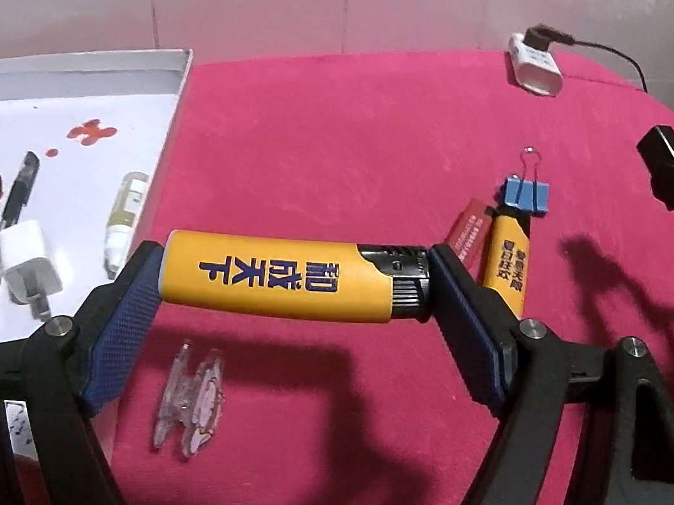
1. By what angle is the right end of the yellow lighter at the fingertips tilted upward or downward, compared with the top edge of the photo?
down by 5 degrees
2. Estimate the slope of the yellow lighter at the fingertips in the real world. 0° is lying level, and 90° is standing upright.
0 degrees
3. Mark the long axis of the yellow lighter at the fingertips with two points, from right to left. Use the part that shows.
(430, 287) and (162, 262)
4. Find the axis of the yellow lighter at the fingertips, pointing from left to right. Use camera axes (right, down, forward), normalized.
x=0.99, y=0.08, z=0.08
